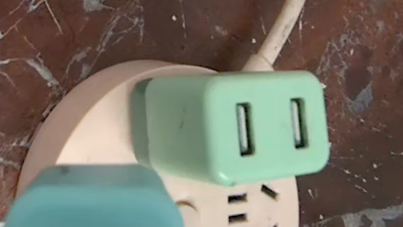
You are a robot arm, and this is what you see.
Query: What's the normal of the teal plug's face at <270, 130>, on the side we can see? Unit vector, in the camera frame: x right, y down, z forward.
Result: [0.55, 0.03, -0.83]
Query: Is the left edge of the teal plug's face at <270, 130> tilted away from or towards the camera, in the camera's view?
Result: Towards
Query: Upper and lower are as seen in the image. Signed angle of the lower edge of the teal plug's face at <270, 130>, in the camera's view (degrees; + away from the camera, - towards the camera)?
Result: 3
